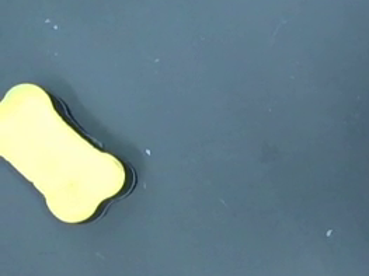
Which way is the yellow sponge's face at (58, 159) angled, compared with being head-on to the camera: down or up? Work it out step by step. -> Normal (right, down, forward): (-0.21, -0.17, -0.96)
Result: up
